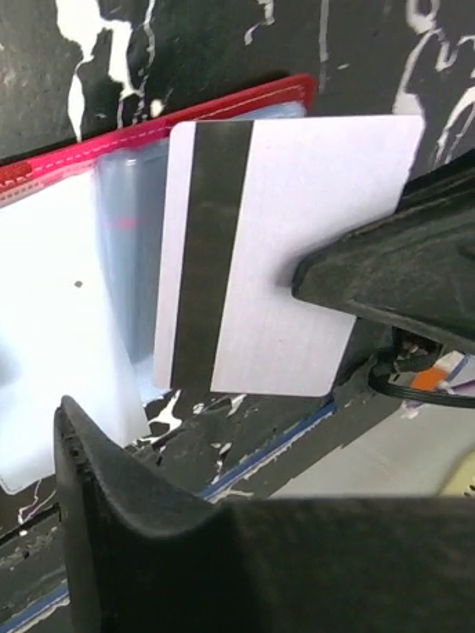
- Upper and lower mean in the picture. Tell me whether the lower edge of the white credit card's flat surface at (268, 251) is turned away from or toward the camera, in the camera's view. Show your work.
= Normal (right, down, forward): (0.15, 0.60, -0.78)
Result: away
